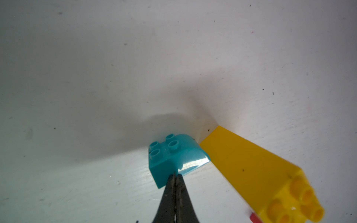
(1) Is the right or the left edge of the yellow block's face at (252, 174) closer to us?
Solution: The right edge.
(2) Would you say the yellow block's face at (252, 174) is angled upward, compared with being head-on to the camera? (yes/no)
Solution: Yes.
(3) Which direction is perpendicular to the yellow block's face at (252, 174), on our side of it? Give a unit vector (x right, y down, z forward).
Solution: x=-0.65, y=-0.69, z=-0.31
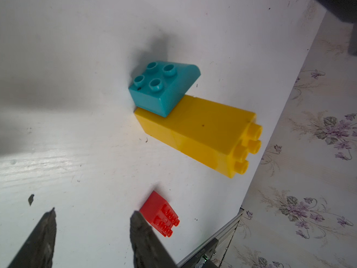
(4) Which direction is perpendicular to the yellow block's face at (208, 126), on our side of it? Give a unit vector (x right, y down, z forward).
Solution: x=-0.18, y=-0.55, z=-0.82
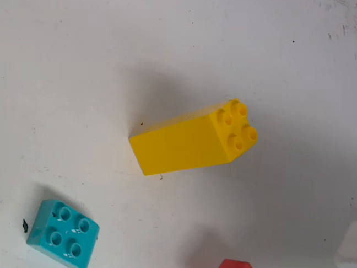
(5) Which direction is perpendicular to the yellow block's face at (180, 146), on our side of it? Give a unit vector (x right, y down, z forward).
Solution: x=-0.58, y=0.34, z=-0.74
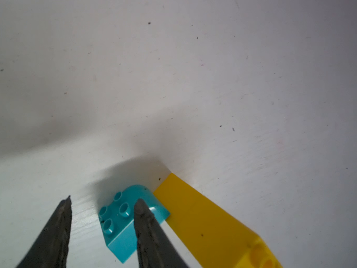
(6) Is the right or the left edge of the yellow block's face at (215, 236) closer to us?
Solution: The right edge.
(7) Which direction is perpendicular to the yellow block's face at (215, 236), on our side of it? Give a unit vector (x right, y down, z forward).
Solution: x=-0.56, y=-0.66, z=-0.51
